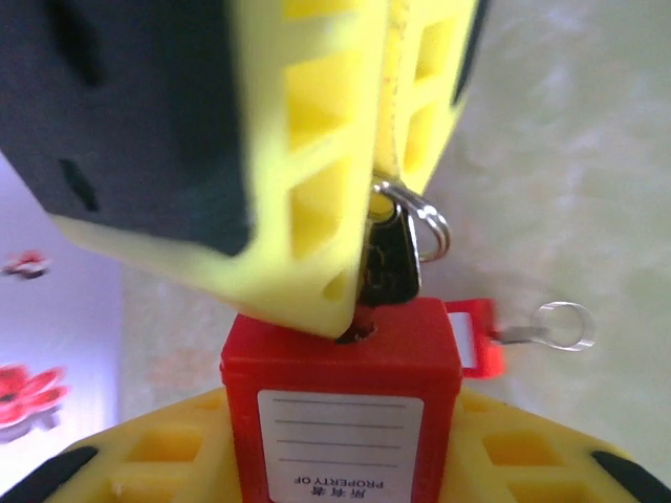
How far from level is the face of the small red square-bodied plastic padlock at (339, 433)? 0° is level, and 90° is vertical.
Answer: 45 deg
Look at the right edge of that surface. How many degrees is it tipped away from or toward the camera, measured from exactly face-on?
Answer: Toward by 4 deg
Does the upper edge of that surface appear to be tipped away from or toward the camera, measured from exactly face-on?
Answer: Toward
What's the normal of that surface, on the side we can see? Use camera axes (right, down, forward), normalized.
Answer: (-0.05, 0.34, -0.94)
